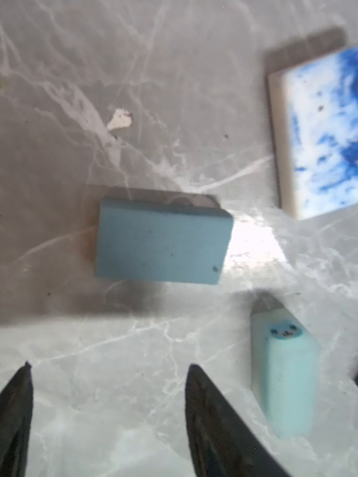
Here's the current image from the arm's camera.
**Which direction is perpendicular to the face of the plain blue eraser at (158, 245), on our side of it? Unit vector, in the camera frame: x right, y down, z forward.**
[0.26, 0.44, -0.86]

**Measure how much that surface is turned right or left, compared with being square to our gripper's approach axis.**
3° right

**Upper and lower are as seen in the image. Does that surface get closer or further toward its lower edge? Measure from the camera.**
further

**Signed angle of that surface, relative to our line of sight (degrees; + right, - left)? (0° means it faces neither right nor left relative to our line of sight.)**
13

